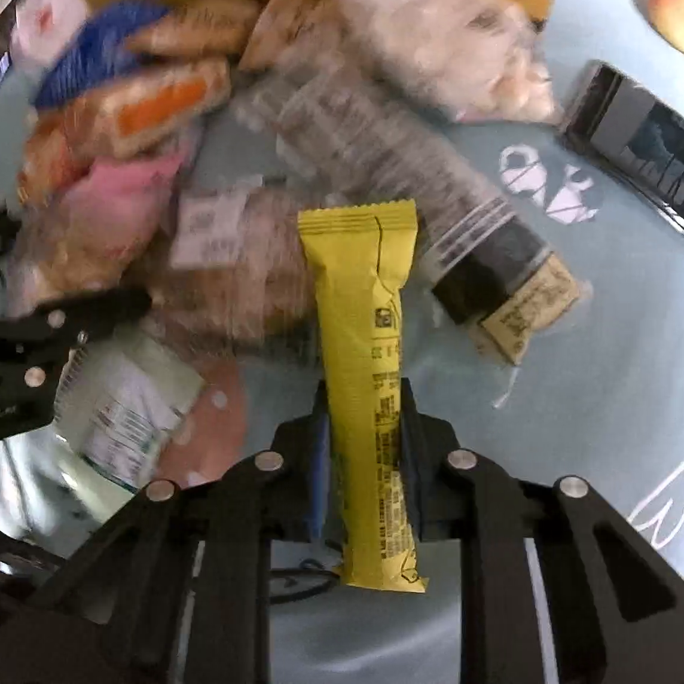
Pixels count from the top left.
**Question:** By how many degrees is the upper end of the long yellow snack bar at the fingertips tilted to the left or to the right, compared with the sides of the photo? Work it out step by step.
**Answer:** Ends: upper (351, 203); lower (382, 595)
Result: 5° to the left

